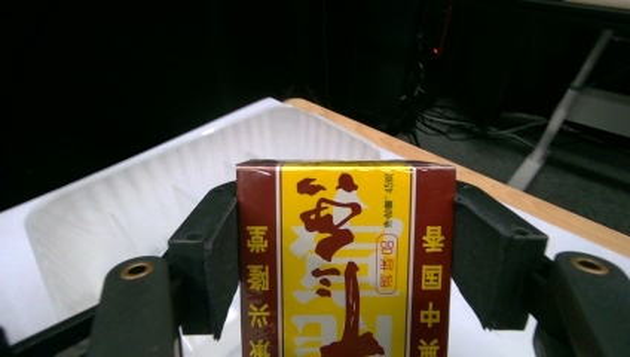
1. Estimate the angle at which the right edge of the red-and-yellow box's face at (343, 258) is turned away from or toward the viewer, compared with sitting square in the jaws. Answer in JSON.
{"direction": "toward", "degrees": 1}
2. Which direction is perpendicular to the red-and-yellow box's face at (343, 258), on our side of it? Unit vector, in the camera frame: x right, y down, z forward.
(0.00, 0.06, -1.00)
